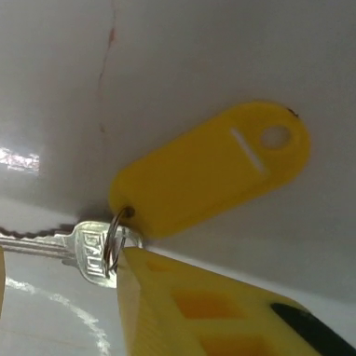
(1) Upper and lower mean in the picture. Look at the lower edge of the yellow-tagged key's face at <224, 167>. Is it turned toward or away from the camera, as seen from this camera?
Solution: Away.
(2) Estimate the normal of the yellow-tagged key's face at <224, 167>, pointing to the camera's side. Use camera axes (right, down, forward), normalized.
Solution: x=-0.02, y=0.37, z=-0.93
